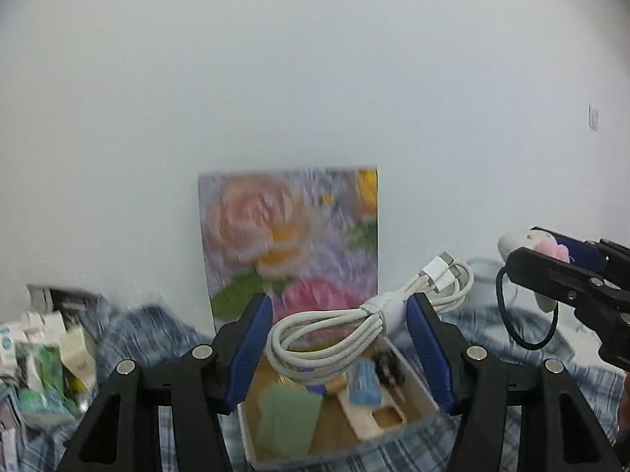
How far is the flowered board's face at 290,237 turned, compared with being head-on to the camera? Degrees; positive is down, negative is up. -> 9
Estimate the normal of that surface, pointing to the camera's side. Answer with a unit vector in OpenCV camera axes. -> [0.12, 0.15, -0.98]
